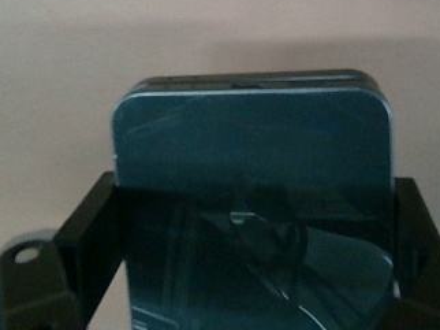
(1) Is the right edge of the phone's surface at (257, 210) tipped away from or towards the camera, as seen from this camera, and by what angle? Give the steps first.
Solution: Normal (right, down, forward): [-0.19, 0.38, -0.91]
Result: 8° towards
